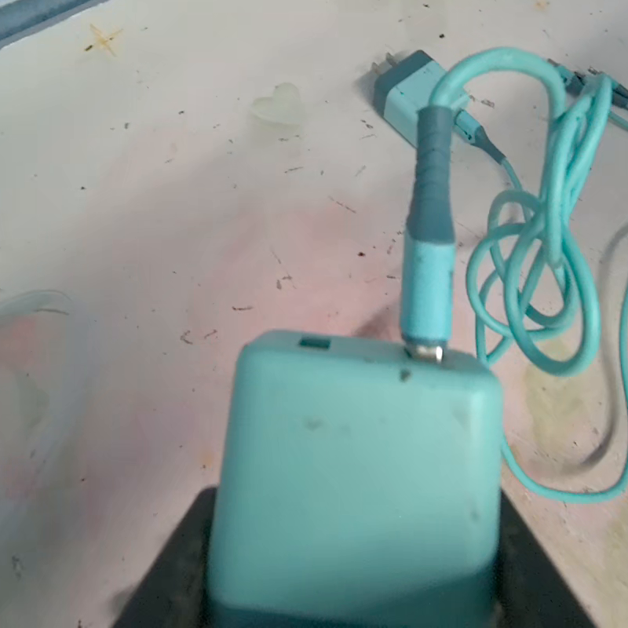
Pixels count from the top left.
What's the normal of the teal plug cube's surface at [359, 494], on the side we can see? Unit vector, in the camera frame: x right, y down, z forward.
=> (-0.11, 0.06, -0.99)
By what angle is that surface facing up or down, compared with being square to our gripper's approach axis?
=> 35 degrees up
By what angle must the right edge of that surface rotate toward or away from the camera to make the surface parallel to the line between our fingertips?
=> Turn it 4 degrees away from the camera
